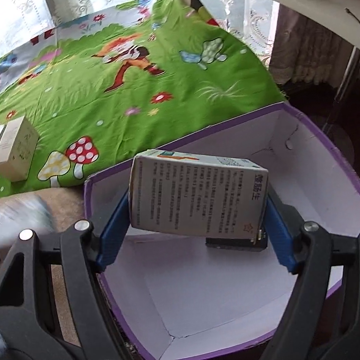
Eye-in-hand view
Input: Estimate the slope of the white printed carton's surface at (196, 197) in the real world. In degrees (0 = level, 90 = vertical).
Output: 40°
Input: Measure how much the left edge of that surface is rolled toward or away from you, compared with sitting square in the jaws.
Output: toward by 1°
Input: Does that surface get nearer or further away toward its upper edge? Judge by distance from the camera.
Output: nearer
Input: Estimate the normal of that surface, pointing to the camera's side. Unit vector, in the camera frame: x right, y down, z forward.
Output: x=-0.06, y=0.23, z=-0.97
